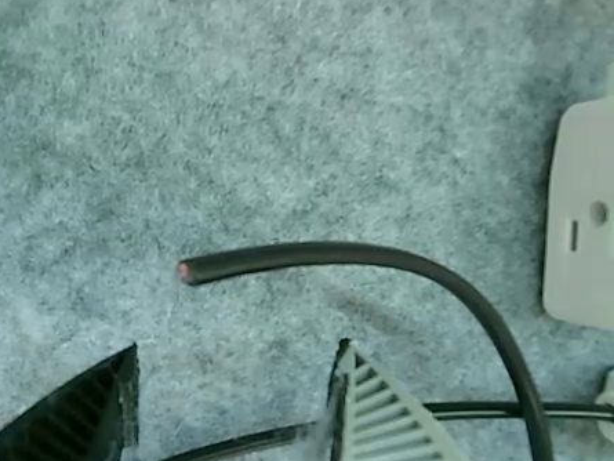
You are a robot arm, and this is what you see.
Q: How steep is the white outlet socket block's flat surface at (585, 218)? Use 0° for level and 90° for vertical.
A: 86°
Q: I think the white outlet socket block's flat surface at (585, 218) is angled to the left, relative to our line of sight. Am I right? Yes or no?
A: yes
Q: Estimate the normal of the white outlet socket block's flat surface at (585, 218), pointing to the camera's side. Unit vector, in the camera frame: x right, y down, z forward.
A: x=-0.92, y=0.02, z=-0.38
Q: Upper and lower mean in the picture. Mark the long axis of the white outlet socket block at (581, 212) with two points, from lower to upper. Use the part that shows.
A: (575, 326) and (585, 95)
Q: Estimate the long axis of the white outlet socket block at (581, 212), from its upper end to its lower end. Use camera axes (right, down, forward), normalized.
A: x=0.01, y=1.00, z=0.03
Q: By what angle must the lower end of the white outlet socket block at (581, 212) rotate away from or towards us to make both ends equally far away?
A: turn it towards us by 1°
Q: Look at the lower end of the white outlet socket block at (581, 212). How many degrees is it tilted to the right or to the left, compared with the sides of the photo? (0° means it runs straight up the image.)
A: left by 2°
